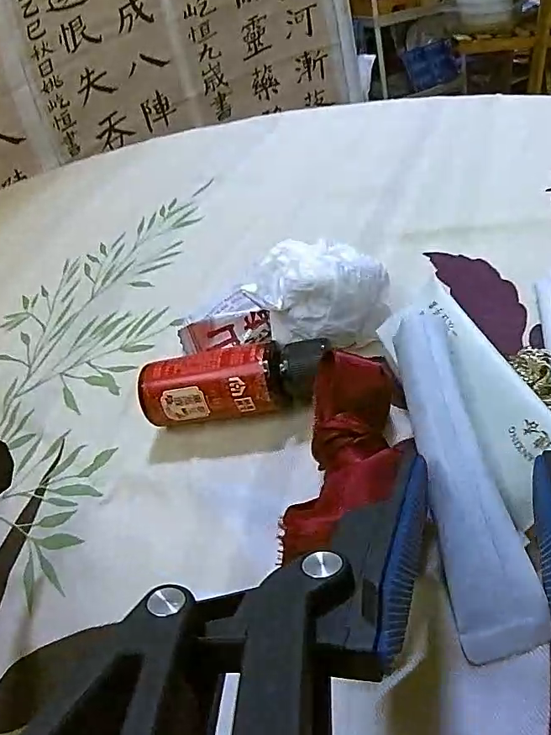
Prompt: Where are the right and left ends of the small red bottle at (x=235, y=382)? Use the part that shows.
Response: (x=333, y=364) and (x=139, y=400)

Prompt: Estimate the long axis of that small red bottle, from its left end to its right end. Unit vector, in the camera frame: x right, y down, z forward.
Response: [0.95, -0.18, -0.24]

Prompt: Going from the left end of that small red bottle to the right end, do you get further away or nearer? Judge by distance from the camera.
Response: Nearer

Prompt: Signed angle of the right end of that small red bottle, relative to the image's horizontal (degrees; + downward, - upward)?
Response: -11

